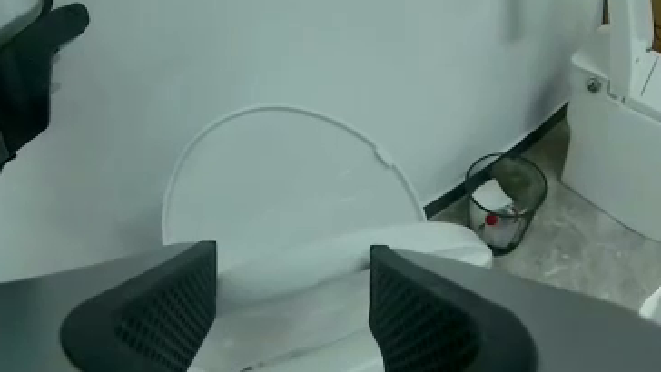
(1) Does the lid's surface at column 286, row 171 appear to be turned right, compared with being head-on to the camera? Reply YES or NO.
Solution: YES
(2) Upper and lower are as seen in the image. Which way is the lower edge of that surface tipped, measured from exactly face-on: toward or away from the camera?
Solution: away
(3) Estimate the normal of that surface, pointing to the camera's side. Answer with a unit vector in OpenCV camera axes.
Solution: (0.29, 0.40, -0.87)
